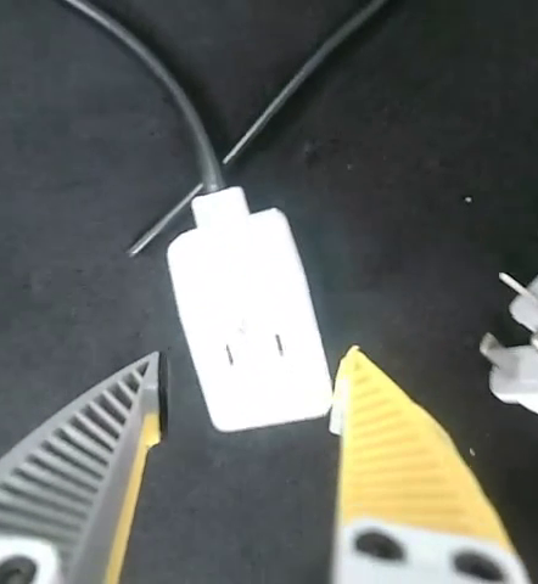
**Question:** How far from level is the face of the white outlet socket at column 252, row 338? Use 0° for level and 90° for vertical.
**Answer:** 14°

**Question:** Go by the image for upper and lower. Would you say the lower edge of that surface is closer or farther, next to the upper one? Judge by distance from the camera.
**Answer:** farther

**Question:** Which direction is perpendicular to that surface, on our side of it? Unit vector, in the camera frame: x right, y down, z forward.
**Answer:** [0.00, 0.16, -0.99]

